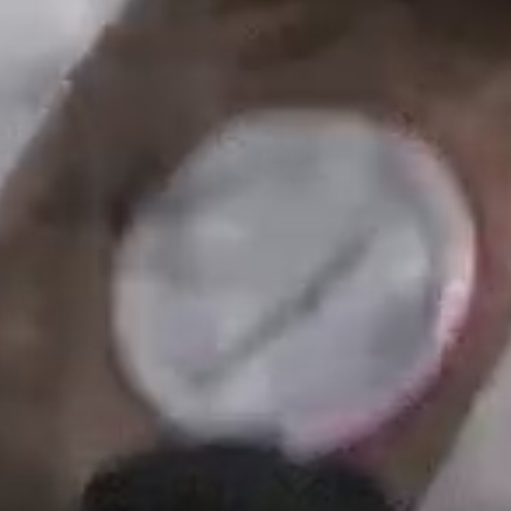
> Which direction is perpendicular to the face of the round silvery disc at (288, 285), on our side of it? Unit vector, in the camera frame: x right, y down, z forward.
[-0.42, -0.29, -0.86]
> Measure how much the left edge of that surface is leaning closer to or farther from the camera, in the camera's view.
25 degrees farther
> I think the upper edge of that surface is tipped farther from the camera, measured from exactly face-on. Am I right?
yes
